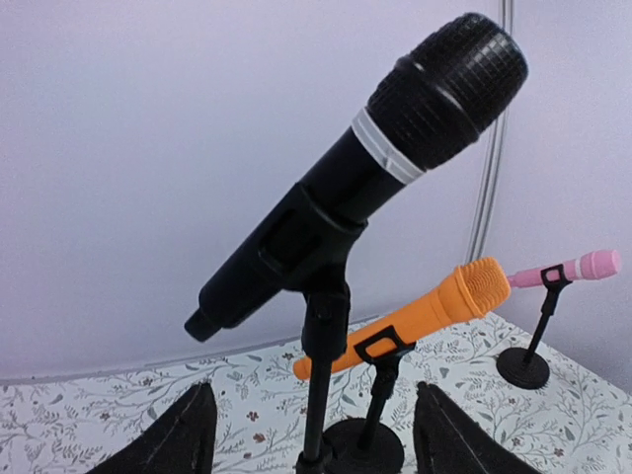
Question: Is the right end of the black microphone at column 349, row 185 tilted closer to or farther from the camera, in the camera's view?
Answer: closer

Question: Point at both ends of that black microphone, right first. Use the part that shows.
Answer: column 509, row 35 and column 192, row 337

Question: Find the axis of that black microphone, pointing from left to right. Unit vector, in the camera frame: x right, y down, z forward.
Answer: (0.65, -0.60, -0.47)

